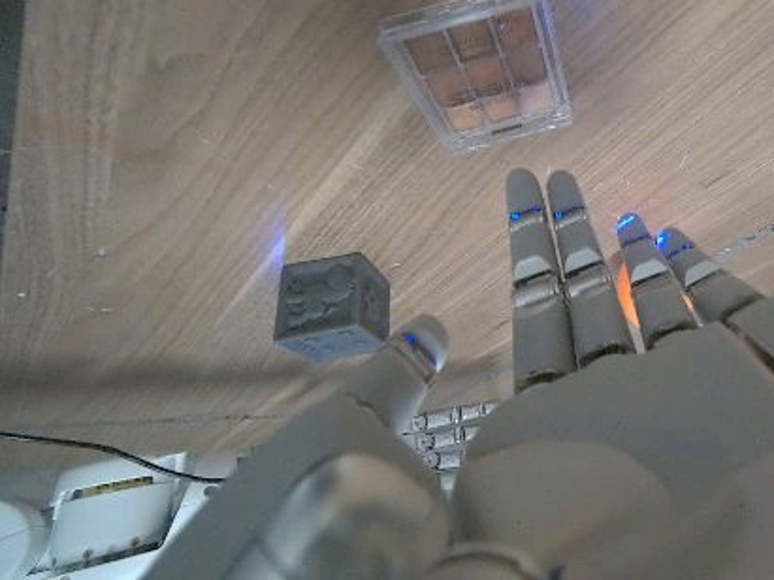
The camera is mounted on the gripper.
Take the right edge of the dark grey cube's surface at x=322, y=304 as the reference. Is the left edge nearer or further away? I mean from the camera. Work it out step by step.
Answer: Normal (right, down, forward): (-0.35, -0.39, -0.85)
Result: Further away
